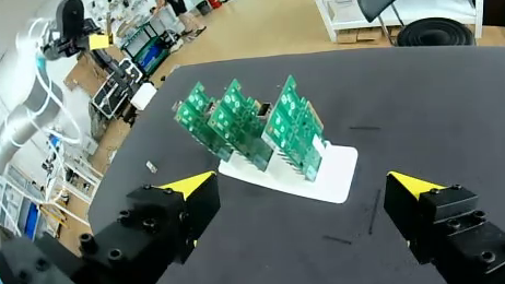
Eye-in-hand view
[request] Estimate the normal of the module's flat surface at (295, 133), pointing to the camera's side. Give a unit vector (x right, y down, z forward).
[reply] [0.74, 0.12, -0.66]
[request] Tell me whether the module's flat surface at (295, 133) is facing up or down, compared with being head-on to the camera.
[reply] down
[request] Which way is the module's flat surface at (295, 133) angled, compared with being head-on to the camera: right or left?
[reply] right
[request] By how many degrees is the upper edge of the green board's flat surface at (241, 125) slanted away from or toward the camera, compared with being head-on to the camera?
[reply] 7° toward the camera
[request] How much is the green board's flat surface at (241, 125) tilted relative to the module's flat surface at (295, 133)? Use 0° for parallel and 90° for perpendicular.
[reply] 1°
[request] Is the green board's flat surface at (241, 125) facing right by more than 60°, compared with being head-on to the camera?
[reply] no
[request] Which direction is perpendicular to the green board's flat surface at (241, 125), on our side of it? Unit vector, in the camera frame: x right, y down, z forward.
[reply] [0.73, 0.13, -0.67]
